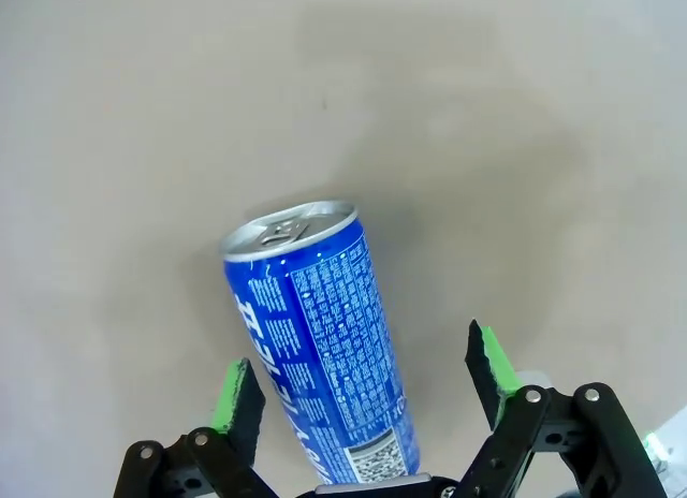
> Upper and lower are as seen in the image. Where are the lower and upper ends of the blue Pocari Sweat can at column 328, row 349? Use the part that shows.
column 376, row 487 and column 285, row 209
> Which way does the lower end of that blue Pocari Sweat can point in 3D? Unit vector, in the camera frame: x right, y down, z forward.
x=0.25, y=0.92, z=0.30
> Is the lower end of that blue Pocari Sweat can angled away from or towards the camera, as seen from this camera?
away from the camera
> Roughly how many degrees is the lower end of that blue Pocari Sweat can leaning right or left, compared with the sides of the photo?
18° right
